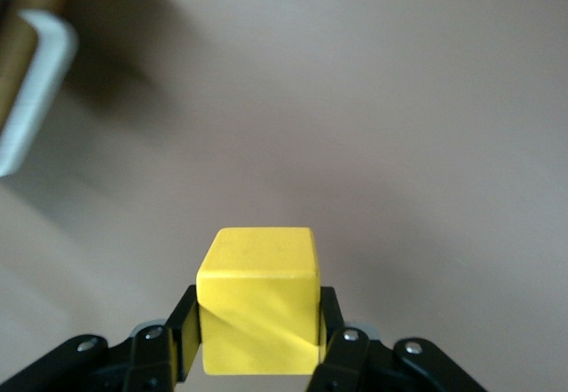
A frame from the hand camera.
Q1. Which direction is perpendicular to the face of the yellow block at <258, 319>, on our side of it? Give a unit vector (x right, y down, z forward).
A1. [0.01, 0.22, -0.98]

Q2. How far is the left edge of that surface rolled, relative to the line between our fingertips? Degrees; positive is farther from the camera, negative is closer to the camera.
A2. 0

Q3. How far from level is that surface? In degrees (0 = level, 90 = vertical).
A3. 12°.

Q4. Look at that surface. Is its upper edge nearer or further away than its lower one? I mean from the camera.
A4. Nearer.

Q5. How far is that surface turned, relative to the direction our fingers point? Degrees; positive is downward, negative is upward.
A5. 3

